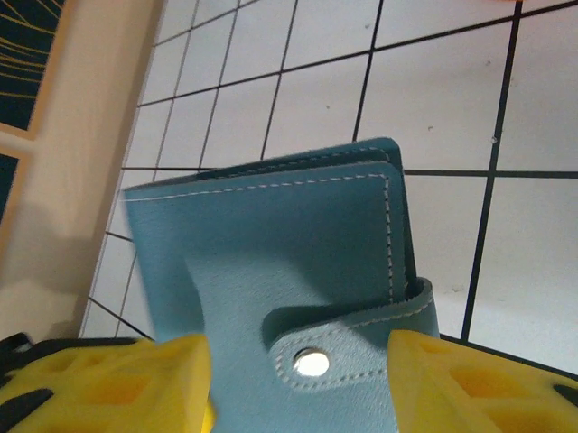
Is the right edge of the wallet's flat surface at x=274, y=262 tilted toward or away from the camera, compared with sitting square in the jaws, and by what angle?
Toward by 5 deg.
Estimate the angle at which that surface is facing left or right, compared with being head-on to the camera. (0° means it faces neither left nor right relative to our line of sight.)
Left by 9 deg.
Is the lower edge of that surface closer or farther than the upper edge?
Farther.
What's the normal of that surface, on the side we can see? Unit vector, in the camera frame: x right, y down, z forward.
(-0.10, 0.18, -0.98)
